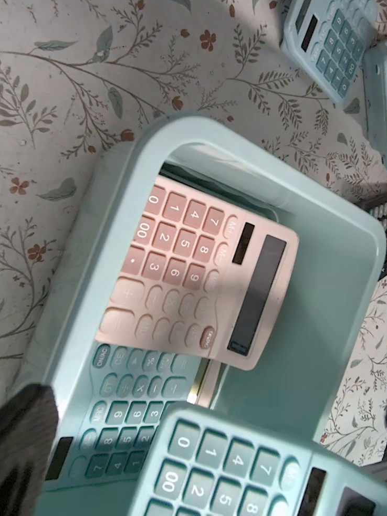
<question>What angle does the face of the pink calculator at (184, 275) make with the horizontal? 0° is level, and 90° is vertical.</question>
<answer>7°</answer>
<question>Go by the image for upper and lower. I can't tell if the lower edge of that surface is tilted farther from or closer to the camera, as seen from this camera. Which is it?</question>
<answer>farther</answer>
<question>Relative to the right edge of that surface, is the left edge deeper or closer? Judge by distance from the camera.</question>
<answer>closer</answer>
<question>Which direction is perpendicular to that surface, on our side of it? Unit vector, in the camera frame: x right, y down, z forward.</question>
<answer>[0.38, 0.30, -0.88]</answer>
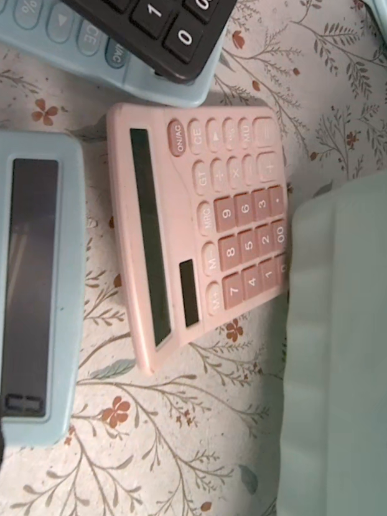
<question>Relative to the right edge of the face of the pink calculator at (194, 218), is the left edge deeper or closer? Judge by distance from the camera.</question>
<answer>closer</answer>
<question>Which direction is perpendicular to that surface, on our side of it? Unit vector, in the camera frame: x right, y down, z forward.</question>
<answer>[0.68, 0.05, -0.73]</answer>
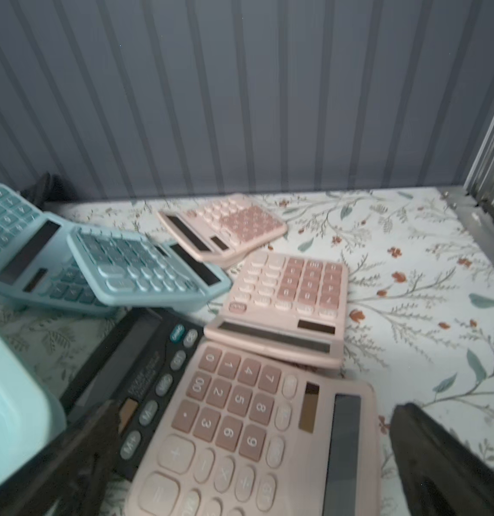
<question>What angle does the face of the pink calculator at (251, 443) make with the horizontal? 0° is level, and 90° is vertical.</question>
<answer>0°</answer>
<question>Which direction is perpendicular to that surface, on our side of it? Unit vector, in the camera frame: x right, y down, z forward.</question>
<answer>[-0.09, -0.73, -0.68]</answer>
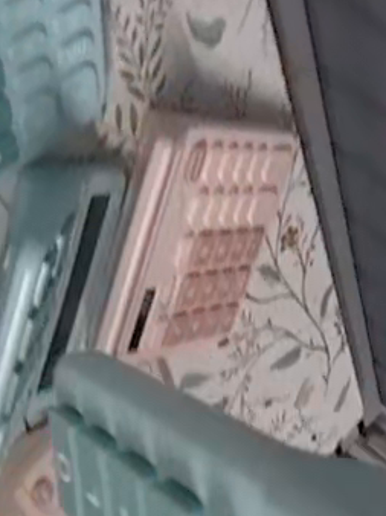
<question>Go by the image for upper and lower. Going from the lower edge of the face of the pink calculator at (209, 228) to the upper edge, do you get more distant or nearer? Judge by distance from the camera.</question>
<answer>nearer</answer>
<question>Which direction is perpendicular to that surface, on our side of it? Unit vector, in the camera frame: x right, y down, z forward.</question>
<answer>[0.76, 0.45, -0.47]</answer>
